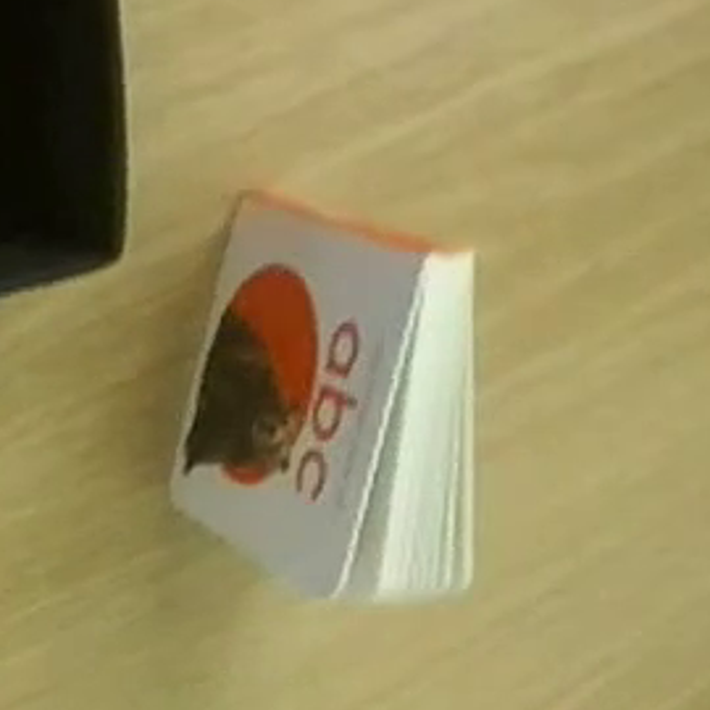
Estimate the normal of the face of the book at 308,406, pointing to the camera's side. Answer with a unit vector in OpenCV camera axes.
(-0.83, -0.13, -0.54)

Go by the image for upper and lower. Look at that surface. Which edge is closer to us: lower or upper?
Lower.

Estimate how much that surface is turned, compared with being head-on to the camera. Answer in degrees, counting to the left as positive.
58

